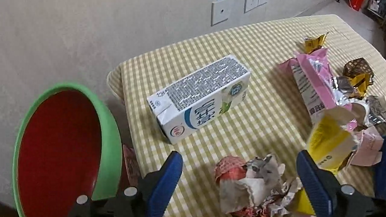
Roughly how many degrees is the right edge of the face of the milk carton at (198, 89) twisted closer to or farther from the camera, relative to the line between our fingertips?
6 degrees farther
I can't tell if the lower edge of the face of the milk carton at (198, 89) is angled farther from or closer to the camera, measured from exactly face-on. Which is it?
Closer
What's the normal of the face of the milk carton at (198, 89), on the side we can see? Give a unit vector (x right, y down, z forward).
[-0.10, -0.53, -0.84]
